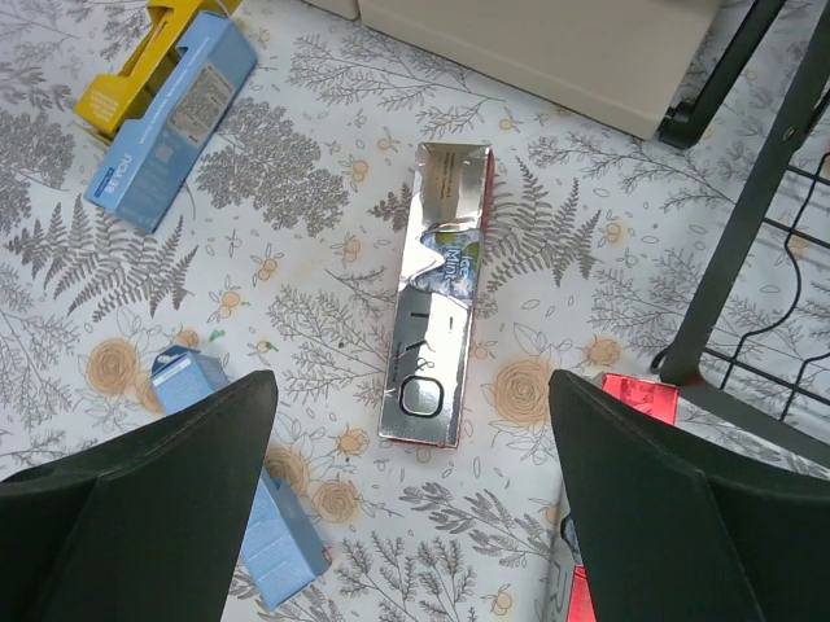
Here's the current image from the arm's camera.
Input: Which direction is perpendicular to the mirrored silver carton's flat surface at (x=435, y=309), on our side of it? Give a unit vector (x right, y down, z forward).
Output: (-0.13, -0.19, -0.97)
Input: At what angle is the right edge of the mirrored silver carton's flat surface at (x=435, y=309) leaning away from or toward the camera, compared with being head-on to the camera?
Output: 5 deg toward
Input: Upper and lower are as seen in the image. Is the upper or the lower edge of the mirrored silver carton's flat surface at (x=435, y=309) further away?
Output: Upper
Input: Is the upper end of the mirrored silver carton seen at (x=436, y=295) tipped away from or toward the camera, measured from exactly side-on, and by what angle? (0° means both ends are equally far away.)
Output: 13 deg away
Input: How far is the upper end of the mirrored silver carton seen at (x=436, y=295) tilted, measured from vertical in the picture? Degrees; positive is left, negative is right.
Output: -6
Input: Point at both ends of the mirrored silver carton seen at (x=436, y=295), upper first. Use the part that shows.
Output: (x=452, y=142) and (x=421, y=444)
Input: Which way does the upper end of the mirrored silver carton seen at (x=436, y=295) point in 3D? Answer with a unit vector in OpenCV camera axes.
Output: (0.11, -0.98, 0.18)
